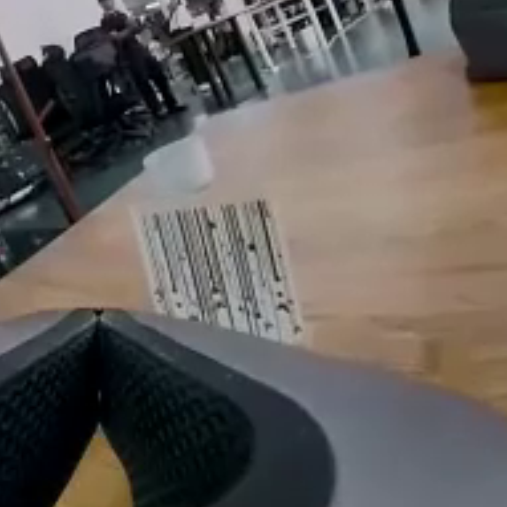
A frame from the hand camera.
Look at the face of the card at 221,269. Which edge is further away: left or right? the left edge
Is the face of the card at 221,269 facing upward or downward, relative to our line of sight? downward
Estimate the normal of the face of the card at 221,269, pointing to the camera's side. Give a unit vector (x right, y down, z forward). [-0.39, 0.35, -0.85]
